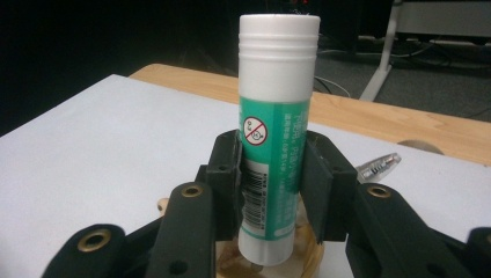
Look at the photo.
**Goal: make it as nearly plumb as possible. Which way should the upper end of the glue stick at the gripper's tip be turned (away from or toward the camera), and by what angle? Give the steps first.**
Ends: upper (x=280, y=14); lower (x=265, y=265)
Axis, lower to upper (right, down, forward): (0.02, -0.94, -0.34)
Up: (-0.15, -0.74, -0.66)
Result: Turn it toward the camera by 22 deg.

